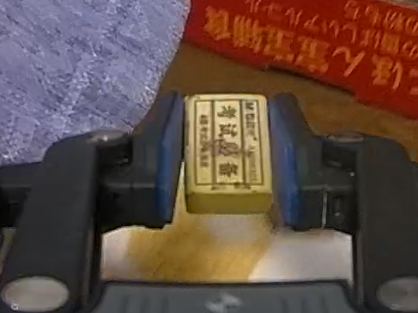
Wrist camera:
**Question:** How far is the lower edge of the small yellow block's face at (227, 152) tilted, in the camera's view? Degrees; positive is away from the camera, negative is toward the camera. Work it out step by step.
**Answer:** Normal (right, down, forward): x=-0.02, y=-0.56, z=-0.83
Result: -35

